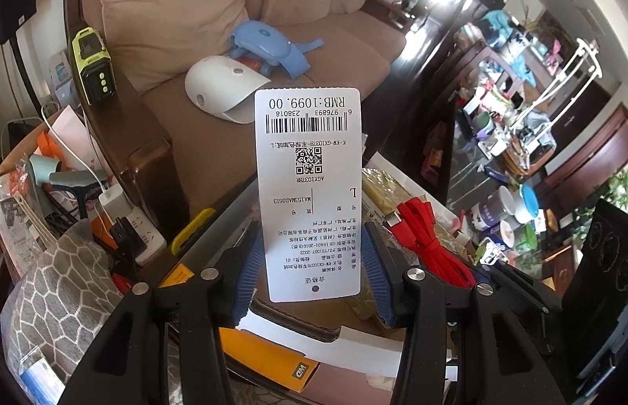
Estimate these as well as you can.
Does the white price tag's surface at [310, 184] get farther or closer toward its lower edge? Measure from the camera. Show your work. Normal (right, down, forward): (0.13, 0.24, -0.96)
Result: Farther.
